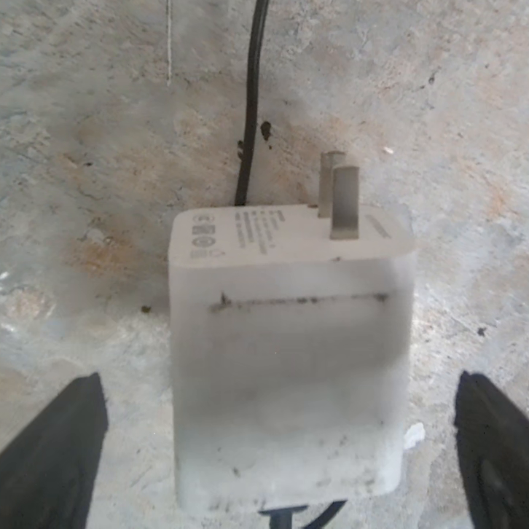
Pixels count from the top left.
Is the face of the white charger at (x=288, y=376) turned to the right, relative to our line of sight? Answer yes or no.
Yes.
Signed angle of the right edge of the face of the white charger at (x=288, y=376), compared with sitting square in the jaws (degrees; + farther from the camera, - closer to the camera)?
6
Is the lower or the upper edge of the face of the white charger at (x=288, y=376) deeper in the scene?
Lower.
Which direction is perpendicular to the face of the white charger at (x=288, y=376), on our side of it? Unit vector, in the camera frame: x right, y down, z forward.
(0.09, 0.41, -0.91)
